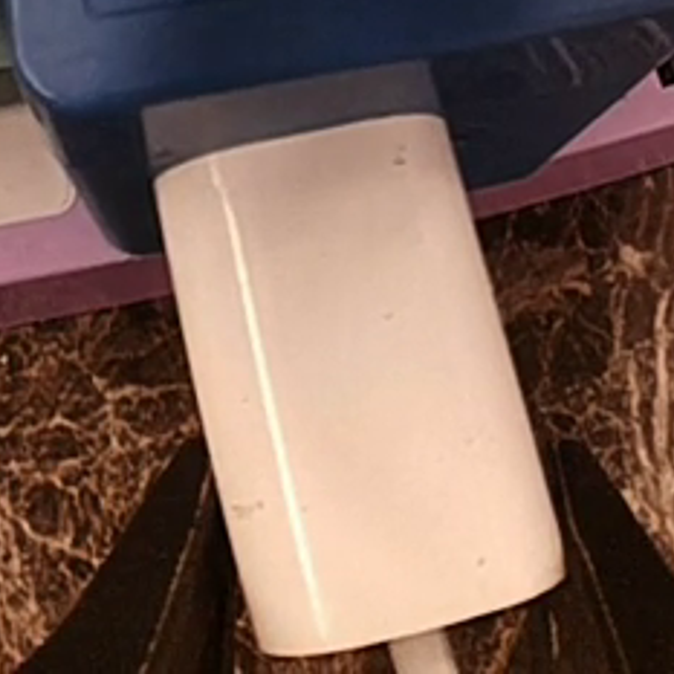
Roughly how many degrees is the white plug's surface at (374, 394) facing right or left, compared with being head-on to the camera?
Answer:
Right by 9°.
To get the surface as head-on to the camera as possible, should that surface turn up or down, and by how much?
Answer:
Turn it up by 5°.
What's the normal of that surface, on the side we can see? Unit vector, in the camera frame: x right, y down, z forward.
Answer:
x=0.12, y=0.03, z=-0.99
